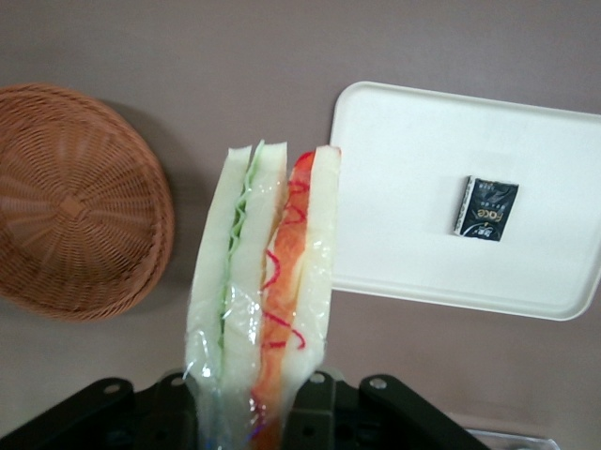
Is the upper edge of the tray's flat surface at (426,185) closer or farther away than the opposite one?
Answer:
Closer
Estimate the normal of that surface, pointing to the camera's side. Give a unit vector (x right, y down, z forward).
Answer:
x=-0.05, y=0.26, z=-0.96
